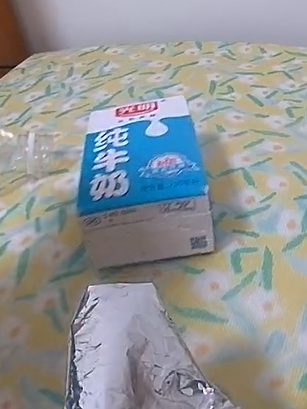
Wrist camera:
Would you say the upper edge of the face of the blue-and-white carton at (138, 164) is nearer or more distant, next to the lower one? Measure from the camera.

more distant

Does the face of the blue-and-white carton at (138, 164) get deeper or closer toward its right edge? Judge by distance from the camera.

closer

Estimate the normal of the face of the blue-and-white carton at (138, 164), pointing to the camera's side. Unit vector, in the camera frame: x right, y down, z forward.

x=-0.17, y=-0.76, z=-0.63

